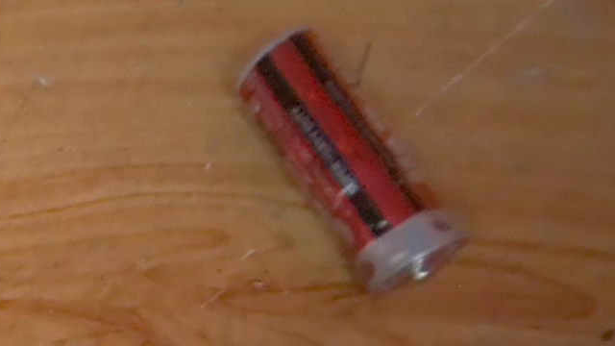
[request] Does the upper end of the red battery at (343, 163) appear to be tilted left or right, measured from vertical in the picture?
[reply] Left
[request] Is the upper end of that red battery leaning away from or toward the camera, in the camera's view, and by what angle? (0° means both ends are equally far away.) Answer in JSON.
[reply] {"direction": "away", "degrees": 19}
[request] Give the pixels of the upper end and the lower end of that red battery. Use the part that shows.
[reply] (261, 52) and (427, 277)
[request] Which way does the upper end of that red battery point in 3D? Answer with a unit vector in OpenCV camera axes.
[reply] (-0.55, -0.77, 0.32)
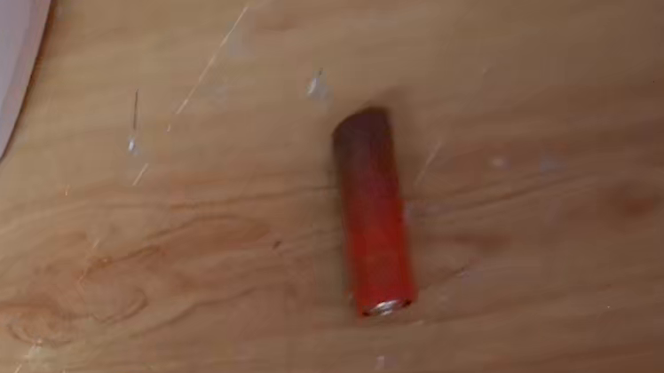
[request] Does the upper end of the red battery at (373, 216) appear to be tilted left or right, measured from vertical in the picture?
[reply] Left
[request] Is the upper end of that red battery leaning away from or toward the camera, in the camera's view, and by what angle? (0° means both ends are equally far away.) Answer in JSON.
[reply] {"direction": "away", "degrees": 18}
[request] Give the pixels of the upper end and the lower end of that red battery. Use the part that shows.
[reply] (357, 112) and (387, 314)
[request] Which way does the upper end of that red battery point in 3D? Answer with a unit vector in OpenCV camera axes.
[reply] (-0.24, -0.91, 0.35)
